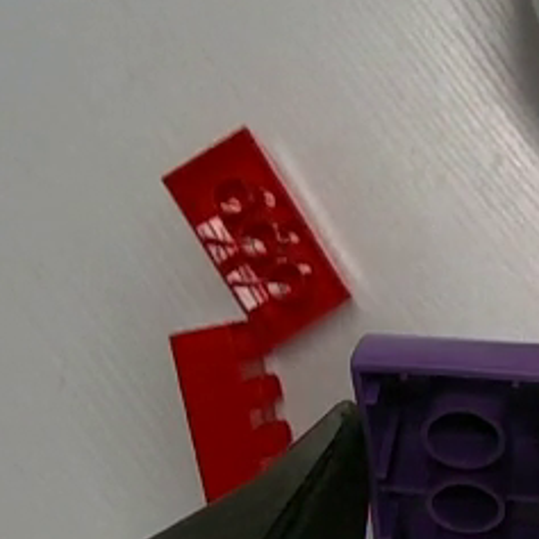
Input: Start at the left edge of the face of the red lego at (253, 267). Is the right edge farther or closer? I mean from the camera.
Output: Closer
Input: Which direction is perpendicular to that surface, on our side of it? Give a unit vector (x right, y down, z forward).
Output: (-0.22, -0.04, -0.98)
